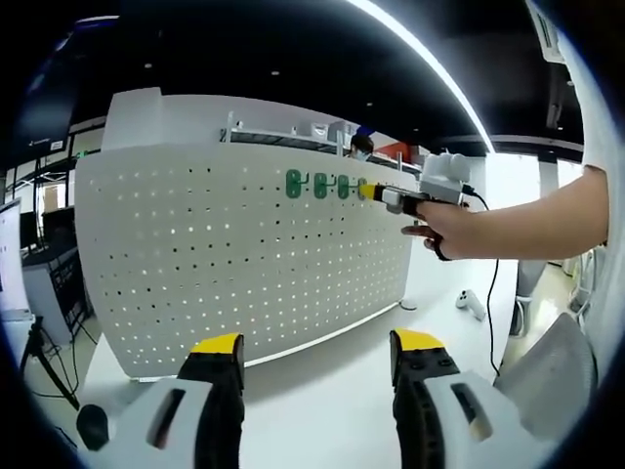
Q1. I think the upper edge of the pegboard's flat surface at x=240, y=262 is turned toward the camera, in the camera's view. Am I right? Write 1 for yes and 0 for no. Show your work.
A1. Normal (right, down, forward): x=0.54, y=0.16, z=-0.83
Result: 1

